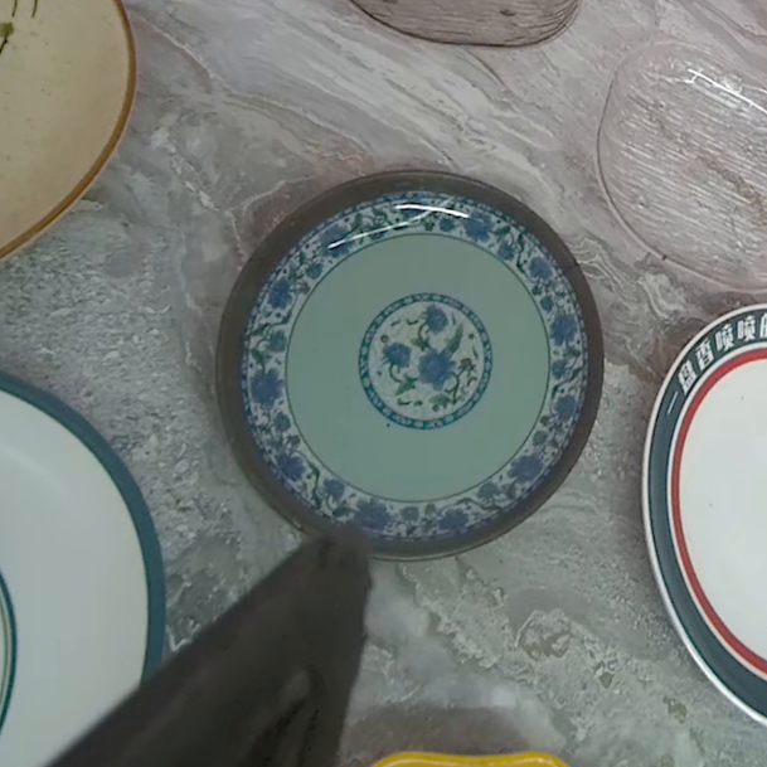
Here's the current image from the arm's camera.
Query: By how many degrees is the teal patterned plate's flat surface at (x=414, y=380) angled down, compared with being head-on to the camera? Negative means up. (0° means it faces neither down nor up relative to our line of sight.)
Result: -18
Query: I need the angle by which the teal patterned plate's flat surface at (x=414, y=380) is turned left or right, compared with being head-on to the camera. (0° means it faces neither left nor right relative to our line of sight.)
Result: Right by 14°.
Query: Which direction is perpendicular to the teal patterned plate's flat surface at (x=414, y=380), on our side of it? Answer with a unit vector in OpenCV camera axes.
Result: [0.21, -0.30, -0.93]
